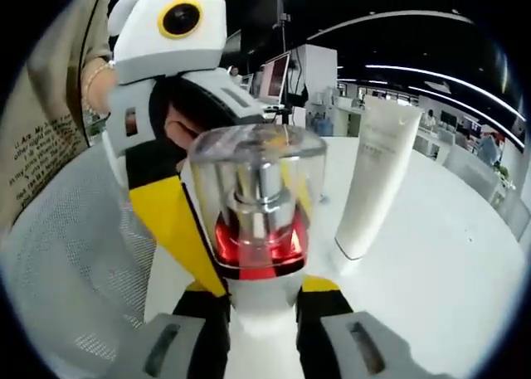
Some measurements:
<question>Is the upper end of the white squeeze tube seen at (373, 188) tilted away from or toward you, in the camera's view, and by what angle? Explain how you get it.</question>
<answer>Ends: upper (391, 99); lower (337, 272)
Axis, lower to upper (right, down, forward): [0.03, -0.88, -0.47]
Result: Toward by 27°</answer>
